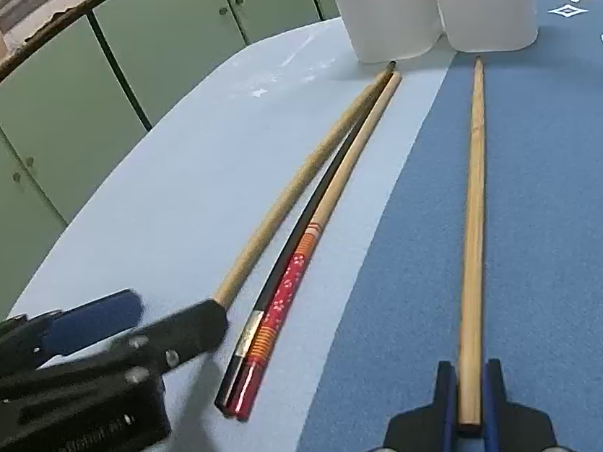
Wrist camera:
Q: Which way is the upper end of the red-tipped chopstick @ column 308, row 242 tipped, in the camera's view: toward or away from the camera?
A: away
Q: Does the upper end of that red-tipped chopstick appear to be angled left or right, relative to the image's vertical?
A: right
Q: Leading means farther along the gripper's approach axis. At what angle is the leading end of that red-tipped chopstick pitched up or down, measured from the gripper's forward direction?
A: 36° up
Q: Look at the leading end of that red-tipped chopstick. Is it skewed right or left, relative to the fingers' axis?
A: right
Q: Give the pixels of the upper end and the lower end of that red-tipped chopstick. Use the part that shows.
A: column 399, row 74 and column 235, row 418
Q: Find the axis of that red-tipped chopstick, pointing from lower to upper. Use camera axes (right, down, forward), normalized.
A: [0.37, -0.70, 0.61]
